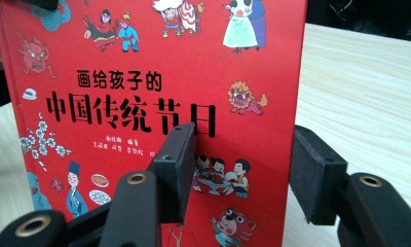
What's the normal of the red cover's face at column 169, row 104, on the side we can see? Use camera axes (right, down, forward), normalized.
[-0.36, 0.21, -0.91]

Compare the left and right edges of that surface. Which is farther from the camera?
The left edge.

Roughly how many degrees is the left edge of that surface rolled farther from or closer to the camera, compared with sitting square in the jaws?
18° farther from the camera.

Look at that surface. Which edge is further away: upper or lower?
The lower edge.

